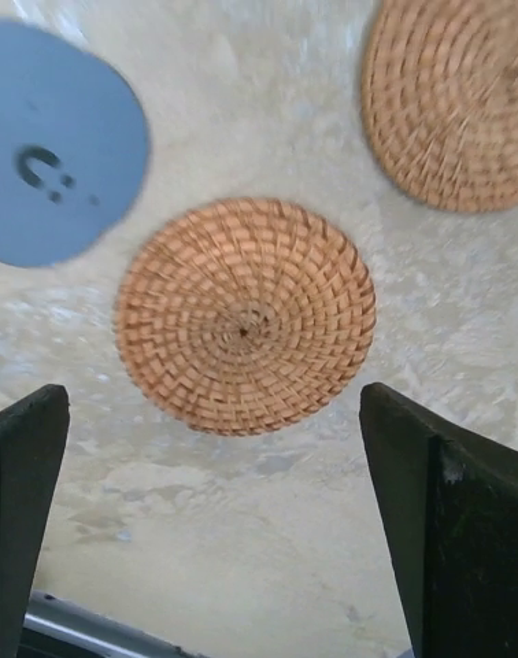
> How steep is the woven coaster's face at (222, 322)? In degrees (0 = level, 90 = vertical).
2 degrees
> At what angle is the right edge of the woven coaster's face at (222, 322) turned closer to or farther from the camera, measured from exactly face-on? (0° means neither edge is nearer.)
3 degrees farther from the camera
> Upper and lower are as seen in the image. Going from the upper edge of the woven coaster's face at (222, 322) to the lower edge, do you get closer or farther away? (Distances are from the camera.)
farther away
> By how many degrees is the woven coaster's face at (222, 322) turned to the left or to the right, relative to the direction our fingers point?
3 degrees to the right
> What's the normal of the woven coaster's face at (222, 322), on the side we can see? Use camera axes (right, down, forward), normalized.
x=0.11, y=0.45, z=-0.89
